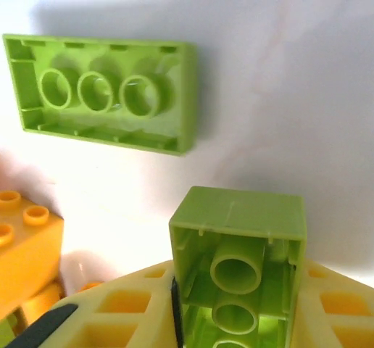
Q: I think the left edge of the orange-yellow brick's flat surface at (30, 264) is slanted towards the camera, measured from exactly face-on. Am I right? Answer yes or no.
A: Yes
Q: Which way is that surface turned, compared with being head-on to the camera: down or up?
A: Down
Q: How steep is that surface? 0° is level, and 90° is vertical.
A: 90°
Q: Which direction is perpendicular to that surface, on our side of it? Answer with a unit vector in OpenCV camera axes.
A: x=0.85, y=0.44, z=-0.27
